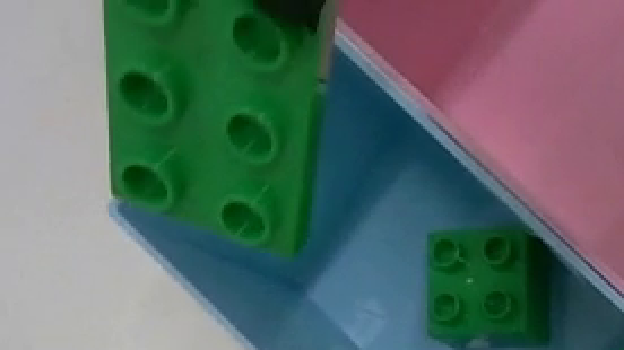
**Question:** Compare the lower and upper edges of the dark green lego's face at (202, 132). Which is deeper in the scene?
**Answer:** lower

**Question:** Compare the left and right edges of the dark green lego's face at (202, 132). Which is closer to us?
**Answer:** right

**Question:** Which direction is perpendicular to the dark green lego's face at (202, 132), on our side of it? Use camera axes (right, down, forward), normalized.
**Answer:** (-0.45, 0.27, -0.85)

